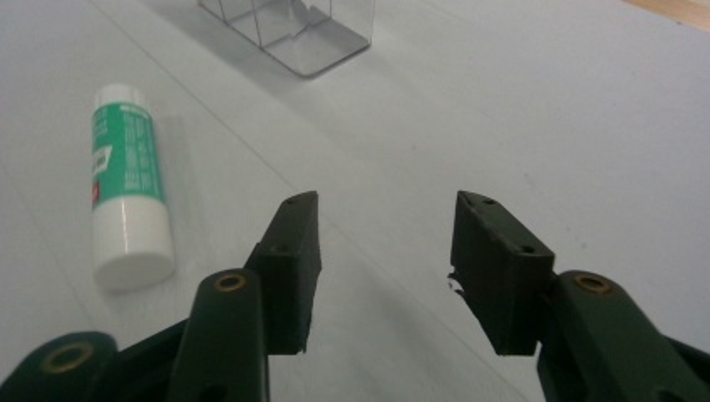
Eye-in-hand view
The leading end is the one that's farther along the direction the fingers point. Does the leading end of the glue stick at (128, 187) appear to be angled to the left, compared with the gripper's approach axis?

Yes.

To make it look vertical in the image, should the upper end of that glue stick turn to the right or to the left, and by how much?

Turn it 6° to the right.

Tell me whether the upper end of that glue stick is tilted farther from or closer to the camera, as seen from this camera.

Farther from the camera.

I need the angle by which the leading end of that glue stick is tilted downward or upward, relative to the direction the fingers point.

39° upward.

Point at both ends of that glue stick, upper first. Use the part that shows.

(117, 84) and (139, 287)

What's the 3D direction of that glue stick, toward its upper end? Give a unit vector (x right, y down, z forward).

(-0.40, -0.77, 0.49)

